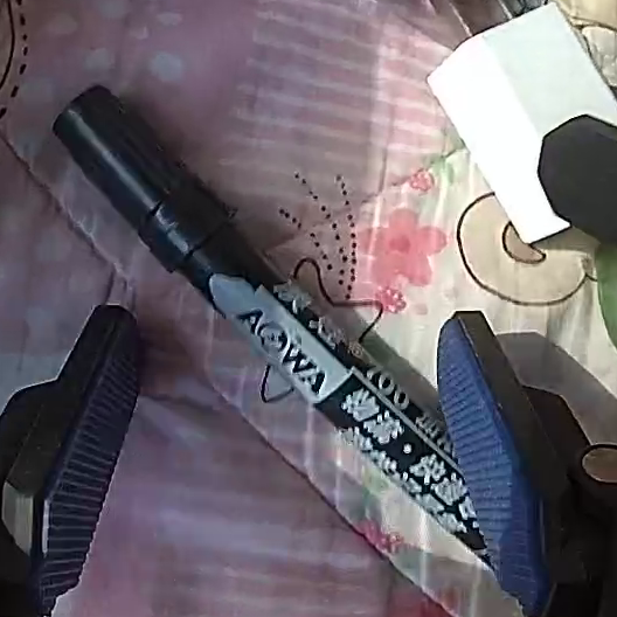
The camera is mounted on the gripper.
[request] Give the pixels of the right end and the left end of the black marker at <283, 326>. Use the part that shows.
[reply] <506, 535> and <70, 102>
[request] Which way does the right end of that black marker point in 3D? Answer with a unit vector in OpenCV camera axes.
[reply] x=0.70, y=0.71, z=0.09
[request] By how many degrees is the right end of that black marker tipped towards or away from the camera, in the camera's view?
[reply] 6° away.
